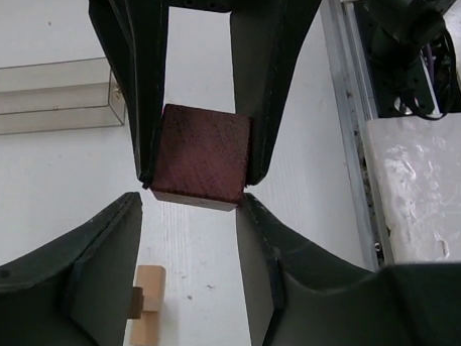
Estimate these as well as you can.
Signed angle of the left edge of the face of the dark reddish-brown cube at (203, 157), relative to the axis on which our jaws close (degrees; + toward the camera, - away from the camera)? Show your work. Normal (right, down, forward): (0.12, -0.19, -0.98)
Line between the fingertips: (1.00, -0.01, 0.07)
Result: 3
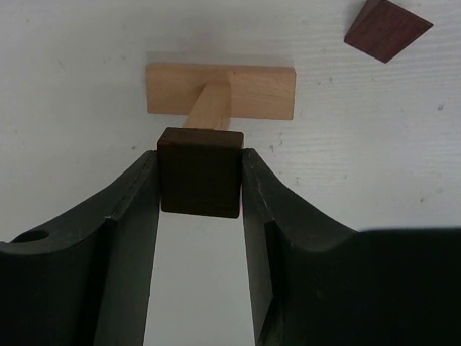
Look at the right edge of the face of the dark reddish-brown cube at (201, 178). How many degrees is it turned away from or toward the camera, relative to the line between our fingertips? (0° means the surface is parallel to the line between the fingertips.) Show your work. Normal (right, down, forward): (-0.06, 0.49, -0.87)
Line between the fingertips: (1.00, -0.01, 0.03)
Result: toward the camera by 5 degrees
